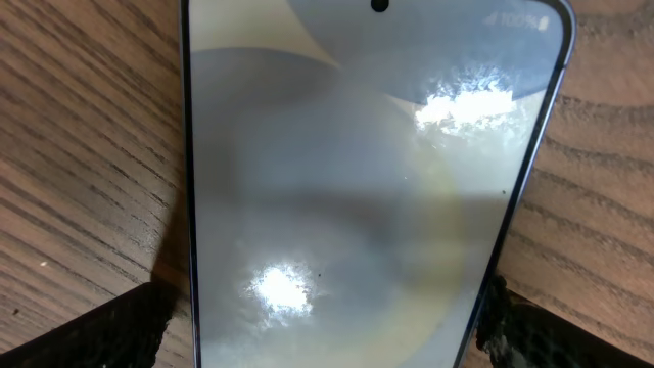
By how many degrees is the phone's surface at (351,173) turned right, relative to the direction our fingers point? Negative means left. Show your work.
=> Normal (right, down, forward): x=-0.03, y=0.35, z=-0.94
Fingers: x=0.01, y=-0.44, z=0.90
Result: -1
